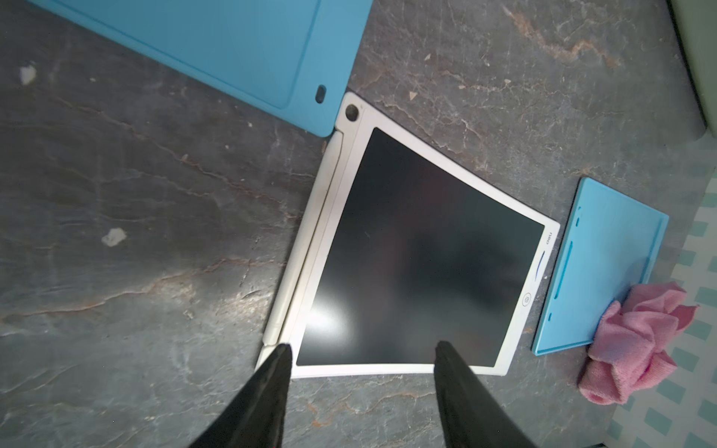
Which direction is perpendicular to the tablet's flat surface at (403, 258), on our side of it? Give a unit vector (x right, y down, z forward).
(0.42, 0.21, -0.88)
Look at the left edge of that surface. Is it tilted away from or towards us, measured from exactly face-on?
towards
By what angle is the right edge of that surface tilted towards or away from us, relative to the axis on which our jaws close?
away by 25 degrees
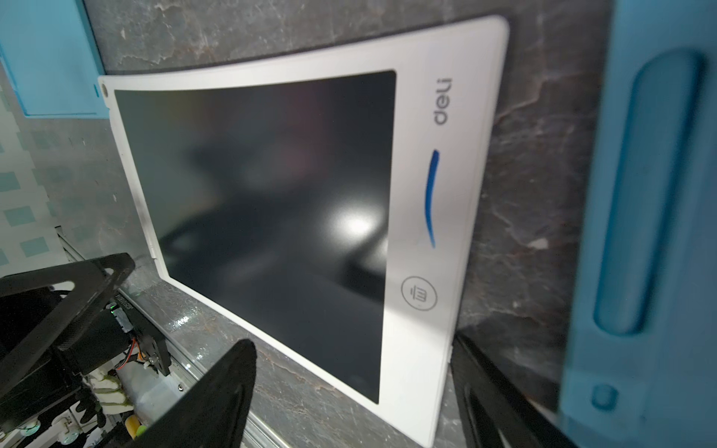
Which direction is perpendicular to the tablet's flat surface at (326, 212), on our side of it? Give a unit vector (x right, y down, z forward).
(-0.49, 0.33, -0.81)
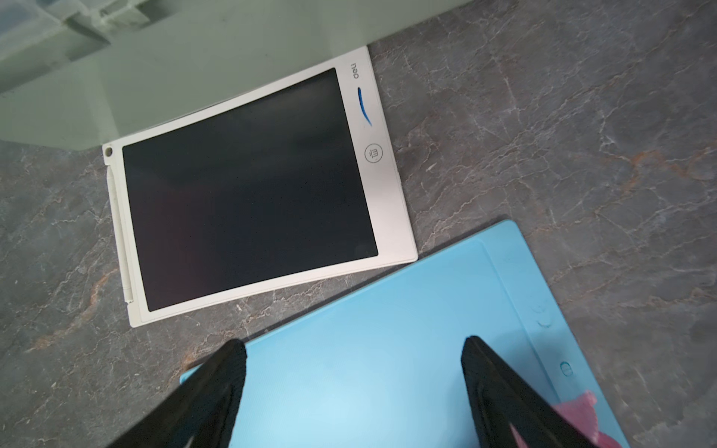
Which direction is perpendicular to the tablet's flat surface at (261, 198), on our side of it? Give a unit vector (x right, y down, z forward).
(-0.16, -0.03, -0.99)
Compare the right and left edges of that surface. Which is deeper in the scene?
left
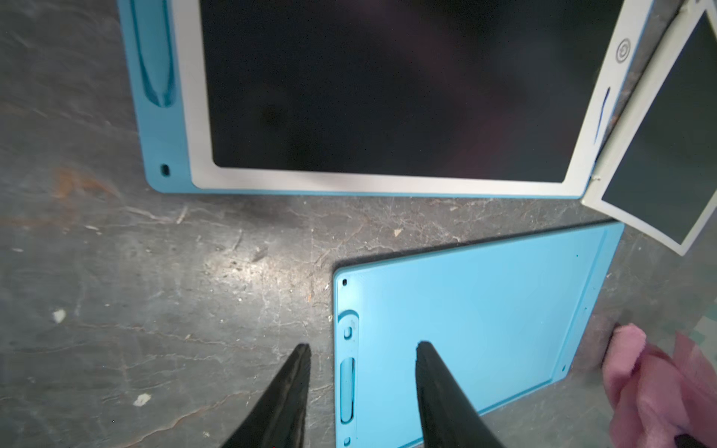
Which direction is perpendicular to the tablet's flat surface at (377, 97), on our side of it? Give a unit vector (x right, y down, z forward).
(0.32, 0.35, -0.88)
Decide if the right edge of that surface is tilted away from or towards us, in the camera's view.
away
